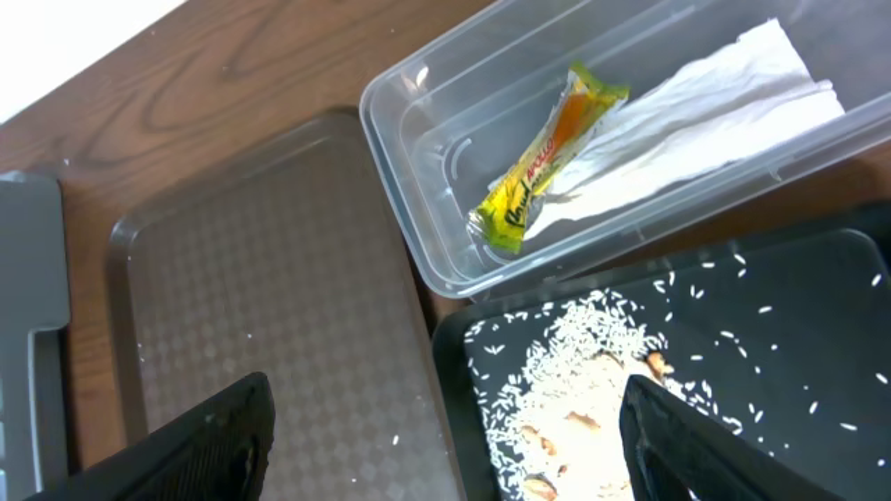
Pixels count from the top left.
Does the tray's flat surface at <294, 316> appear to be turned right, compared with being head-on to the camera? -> Nope.
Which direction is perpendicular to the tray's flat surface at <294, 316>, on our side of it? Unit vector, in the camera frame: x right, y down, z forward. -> x=-0.31, y=-0.12, z=-0.94
